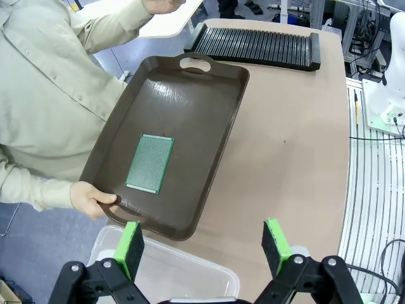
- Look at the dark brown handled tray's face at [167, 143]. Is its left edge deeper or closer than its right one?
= deeper
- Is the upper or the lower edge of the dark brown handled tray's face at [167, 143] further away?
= upper
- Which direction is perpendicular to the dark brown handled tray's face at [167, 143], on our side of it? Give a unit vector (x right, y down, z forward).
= [-0.21, -0.37, -0.90]
